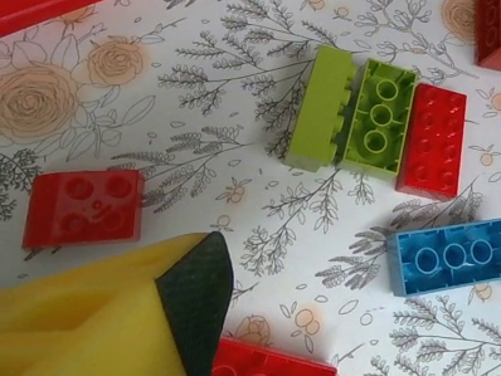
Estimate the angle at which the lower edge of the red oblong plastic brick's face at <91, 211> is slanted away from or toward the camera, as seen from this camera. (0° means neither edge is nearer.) toward the camera by 4°
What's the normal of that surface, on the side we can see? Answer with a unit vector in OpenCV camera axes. [-0.01, -0.09, -1.00]
